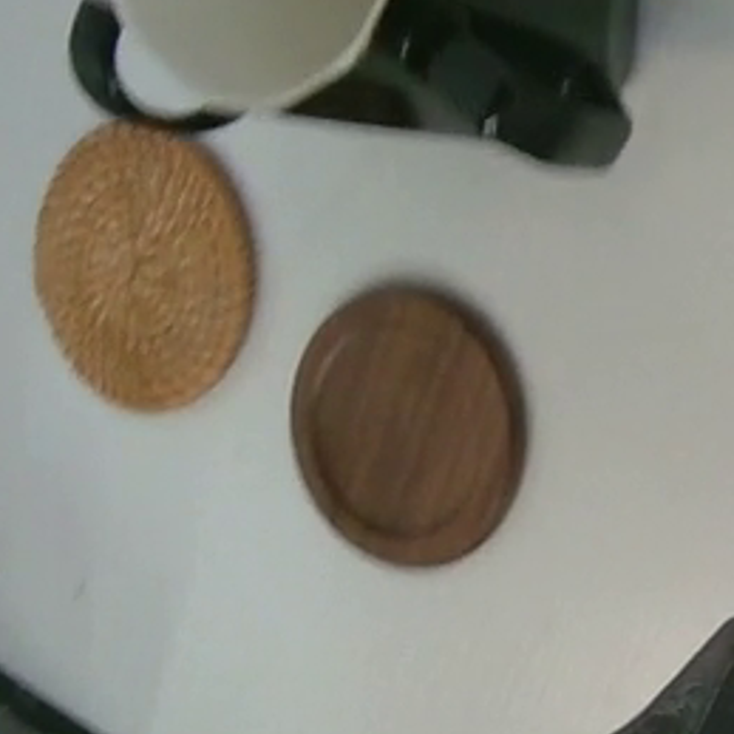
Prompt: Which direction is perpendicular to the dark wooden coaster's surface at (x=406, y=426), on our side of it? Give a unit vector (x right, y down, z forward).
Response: (-0.69, 0.03, -0.72)

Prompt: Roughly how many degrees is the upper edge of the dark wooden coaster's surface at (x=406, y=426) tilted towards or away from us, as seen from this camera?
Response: 6 degrees towards

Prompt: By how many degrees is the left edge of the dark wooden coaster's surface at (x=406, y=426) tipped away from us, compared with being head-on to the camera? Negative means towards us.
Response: 42

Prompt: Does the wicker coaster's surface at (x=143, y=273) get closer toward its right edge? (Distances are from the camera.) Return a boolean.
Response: true

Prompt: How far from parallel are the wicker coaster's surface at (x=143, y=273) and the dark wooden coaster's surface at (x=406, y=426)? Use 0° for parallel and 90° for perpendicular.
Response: 1 degree

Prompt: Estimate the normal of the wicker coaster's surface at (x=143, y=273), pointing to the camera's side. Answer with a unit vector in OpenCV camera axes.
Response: (-0.69, 0.01, -0.72)

